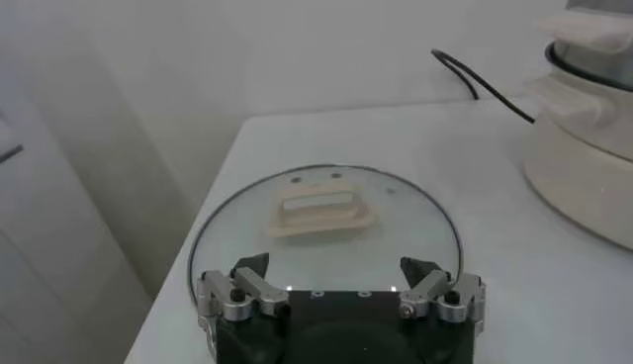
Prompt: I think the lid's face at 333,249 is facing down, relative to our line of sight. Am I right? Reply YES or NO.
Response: NO

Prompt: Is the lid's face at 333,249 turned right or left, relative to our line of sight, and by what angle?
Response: 2 degrees left

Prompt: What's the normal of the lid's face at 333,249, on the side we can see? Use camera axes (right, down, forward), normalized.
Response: (-0.07, -0.81, -0.59)

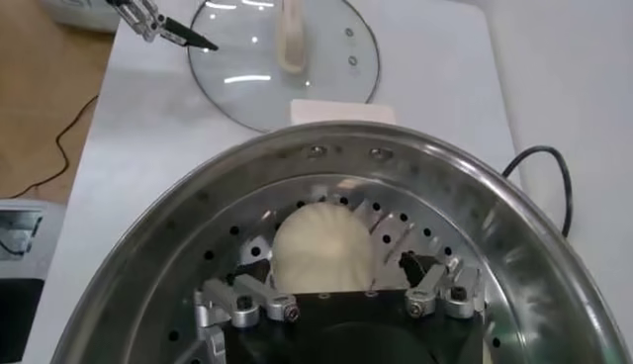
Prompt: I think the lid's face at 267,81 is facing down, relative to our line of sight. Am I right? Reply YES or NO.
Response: NO

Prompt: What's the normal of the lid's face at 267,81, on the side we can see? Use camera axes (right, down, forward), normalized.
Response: (0.14, -0.32, -0.94)

